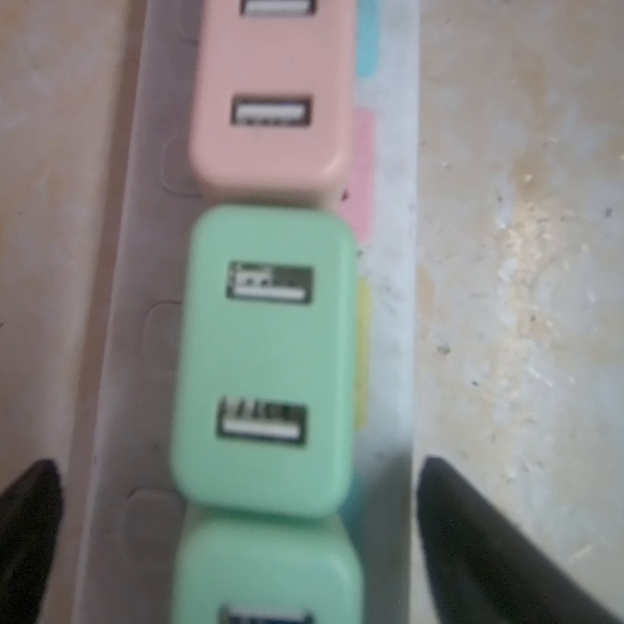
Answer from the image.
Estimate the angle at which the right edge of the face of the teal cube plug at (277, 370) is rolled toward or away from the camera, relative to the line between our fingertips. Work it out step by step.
Normal (right, down, forward): (0.13, -0.03, -0.99)
Line between the fingertips: (0.98, -0.02, 0.18)
Result: 3 degrees toward
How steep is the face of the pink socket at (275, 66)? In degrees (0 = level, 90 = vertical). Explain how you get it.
Normal (right, down, forward): (0.08, -0.04, -1.00)
Up: (0.06, -0.02, -1.00)
Result: 2 degrees
